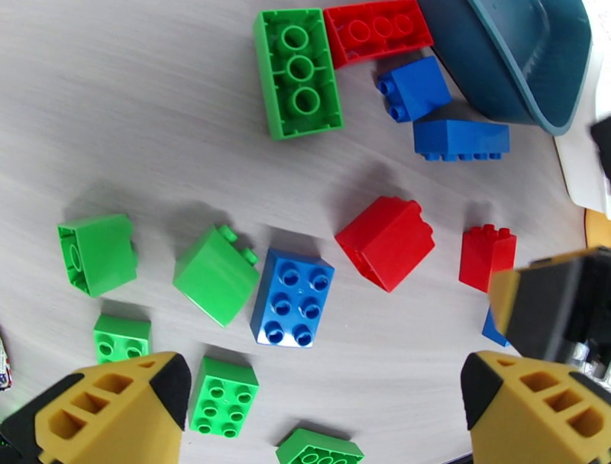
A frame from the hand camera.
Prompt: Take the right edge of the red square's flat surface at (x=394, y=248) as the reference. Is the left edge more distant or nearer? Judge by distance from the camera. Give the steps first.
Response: Normal (right, down, forward): [0.33, 0.18, -0.93]
Result: Nearer

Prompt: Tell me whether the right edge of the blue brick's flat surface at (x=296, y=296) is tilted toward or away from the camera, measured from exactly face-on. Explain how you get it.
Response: Normal (right, down, forward): [0.33, 0.17, -0.93]
Result: Away

